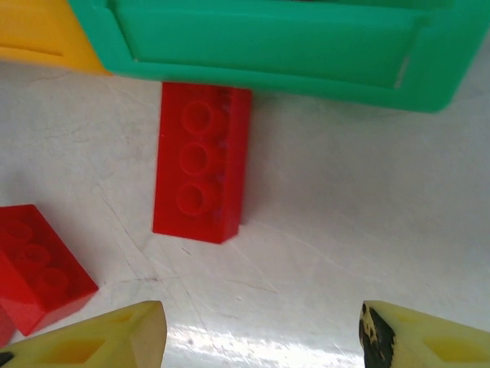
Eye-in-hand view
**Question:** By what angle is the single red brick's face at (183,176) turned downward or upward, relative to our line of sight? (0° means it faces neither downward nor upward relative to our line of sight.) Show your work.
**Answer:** Normal (right, down, forward): [-0.33, 0.02, -0.94]
Result: 0°.

